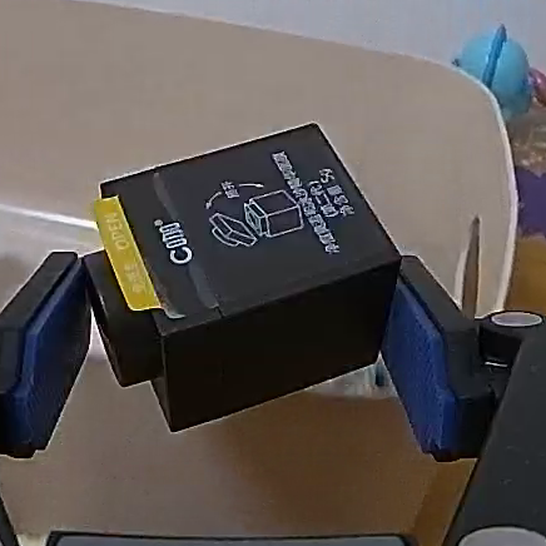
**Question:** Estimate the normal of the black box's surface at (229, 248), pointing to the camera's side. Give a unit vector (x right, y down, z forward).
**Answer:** (0.03, -0.55, -0.83)

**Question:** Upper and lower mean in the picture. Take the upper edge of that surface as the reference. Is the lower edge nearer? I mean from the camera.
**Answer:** Yes.

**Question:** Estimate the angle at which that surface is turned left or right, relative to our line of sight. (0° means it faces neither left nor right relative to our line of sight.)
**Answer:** 0 deg.

